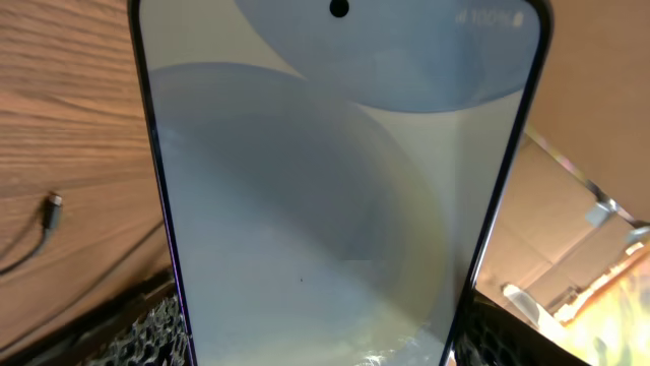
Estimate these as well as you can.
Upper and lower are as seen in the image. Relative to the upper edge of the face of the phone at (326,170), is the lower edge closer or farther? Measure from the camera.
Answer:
farther
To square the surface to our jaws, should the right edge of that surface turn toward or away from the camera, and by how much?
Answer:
turn it away from the camera by 1°
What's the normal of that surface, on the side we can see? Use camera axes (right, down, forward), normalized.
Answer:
x=-0.02, y=0.40, z=-0.92
